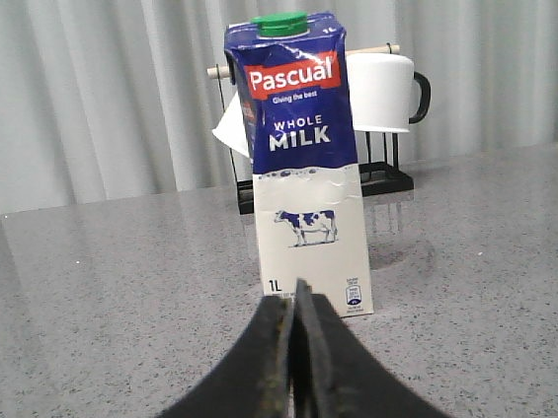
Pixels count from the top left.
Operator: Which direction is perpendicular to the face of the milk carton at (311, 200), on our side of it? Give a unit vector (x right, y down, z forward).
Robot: (0.06, 0.32, -0.95)
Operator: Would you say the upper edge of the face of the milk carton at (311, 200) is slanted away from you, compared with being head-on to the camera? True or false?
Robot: False
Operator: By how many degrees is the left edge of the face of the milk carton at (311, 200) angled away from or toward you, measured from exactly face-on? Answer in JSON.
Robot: {"direction": "toward", "degrees": 7}
